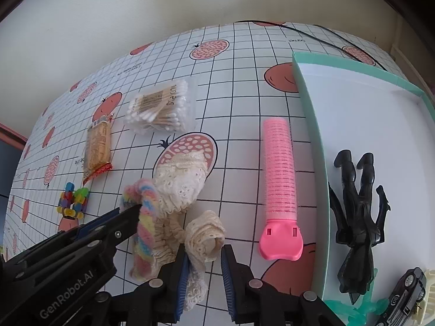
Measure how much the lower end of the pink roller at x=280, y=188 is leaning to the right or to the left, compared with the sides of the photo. to the right by 3°
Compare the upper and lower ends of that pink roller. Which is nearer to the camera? the lower end
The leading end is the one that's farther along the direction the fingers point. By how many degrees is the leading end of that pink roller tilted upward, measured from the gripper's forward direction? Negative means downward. 59
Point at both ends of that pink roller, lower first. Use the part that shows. x=280, y=260 and x=272, y=117
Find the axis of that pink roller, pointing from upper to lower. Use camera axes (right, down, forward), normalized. (-0.06, 0.87, -0.48)
